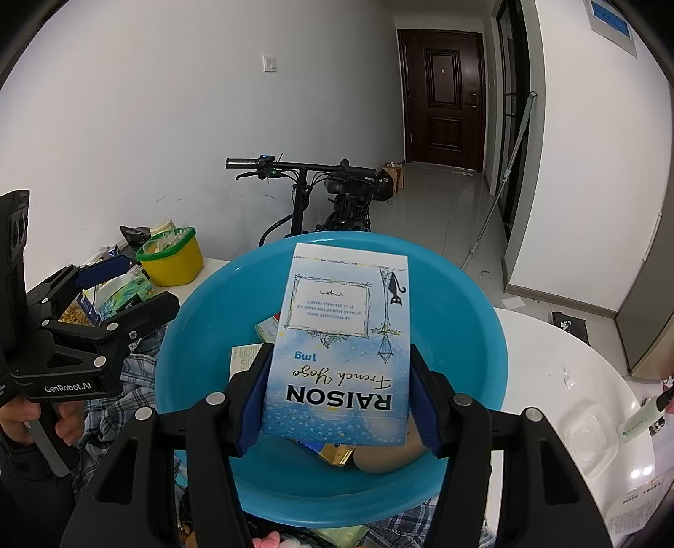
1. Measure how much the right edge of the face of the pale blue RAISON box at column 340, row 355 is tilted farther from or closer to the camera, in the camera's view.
farther by 4 degrees
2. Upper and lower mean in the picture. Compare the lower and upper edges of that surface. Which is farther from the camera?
upper
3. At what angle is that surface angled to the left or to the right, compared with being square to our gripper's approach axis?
right by 3 degrees
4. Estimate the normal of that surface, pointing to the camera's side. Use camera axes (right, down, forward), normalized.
(0.05, -0.50, -0.87)
